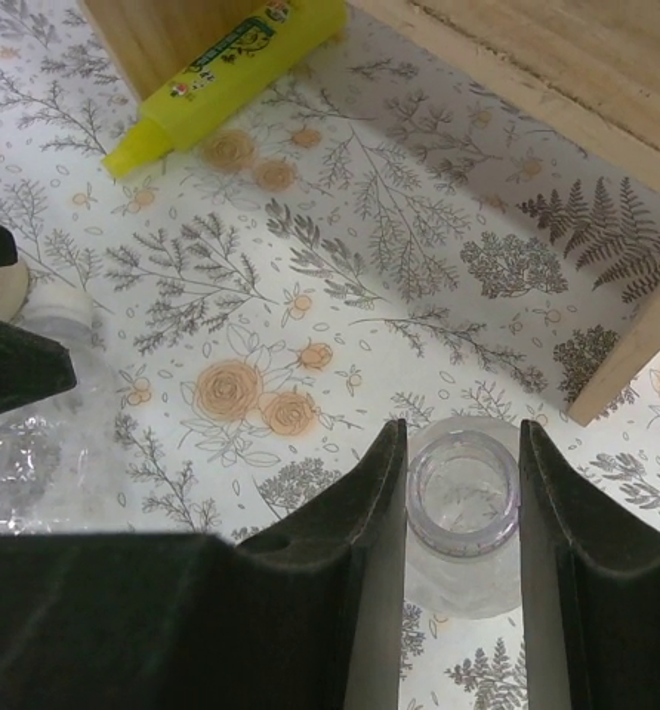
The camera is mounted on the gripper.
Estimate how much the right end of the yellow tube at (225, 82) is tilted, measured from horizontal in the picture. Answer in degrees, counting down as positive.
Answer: -35
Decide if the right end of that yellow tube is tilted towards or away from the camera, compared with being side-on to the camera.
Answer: Away.
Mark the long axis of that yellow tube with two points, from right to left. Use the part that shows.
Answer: (344, 0) and (104, 167)
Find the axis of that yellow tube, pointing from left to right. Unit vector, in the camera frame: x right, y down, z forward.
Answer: [0.73, -0.68, 0.10]
